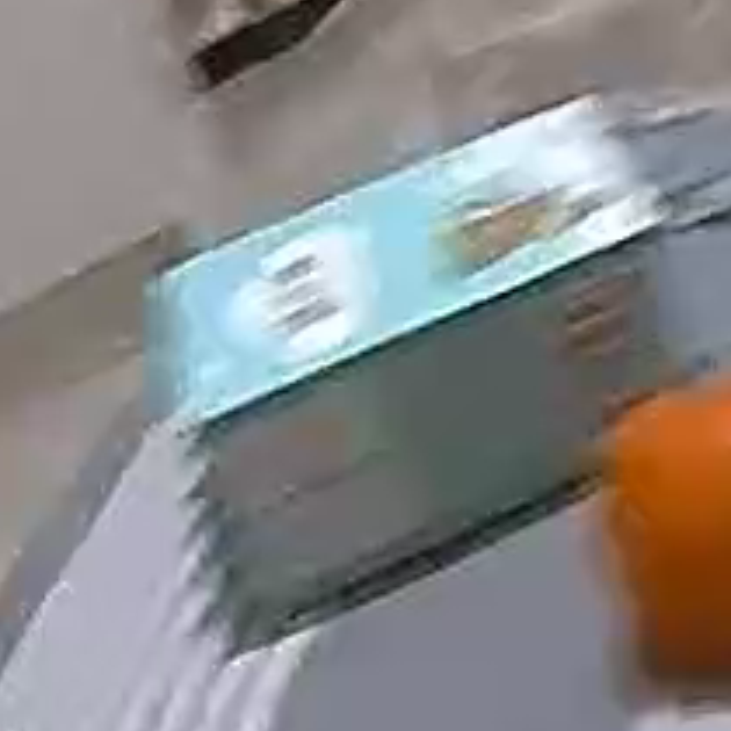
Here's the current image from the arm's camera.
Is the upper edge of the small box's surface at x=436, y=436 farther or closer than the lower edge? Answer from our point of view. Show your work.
Normal (right, down, forward): [0.09, 0.36, -0.93]
Result: closer

